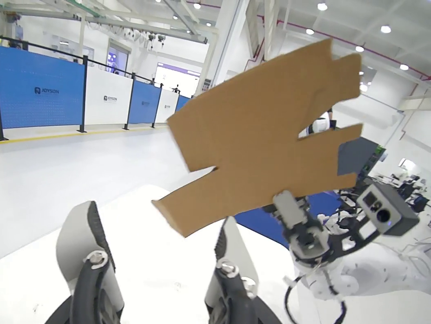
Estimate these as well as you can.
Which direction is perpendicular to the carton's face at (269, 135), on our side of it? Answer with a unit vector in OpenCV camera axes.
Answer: x=0.11, y=0.42, z=-0.90
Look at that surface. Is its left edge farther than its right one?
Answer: no
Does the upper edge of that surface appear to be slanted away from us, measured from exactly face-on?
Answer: no
